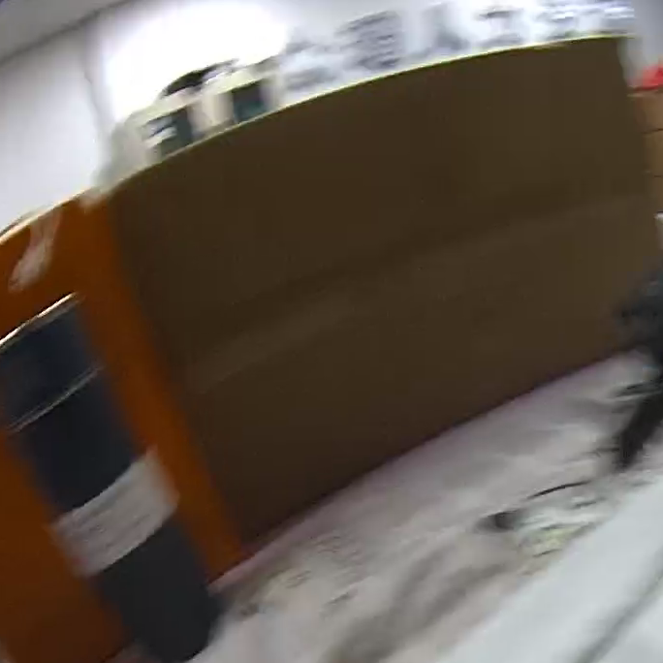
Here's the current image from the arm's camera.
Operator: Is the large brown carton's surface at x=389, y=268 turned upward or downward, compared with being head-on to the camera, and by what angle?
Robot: 0 deg
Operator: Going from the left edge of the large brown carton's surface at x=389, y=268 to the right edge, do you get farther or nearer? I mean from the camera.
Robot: Farther
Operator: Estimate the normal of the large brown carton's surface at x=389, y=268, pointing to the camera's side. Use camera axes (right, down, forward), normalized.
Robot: (0.22, 0.07, -0.97)
